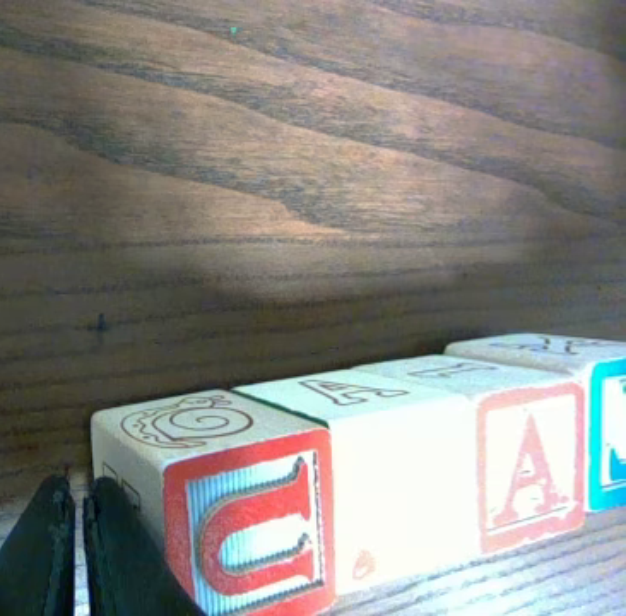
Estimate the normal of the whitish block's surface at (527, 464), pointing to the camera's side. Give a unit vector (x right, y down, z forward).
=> [0.66, 0.07, -0.75]
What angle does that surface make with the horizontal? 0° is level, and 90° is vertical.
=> 1°
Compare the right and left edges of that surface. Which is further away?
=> Right
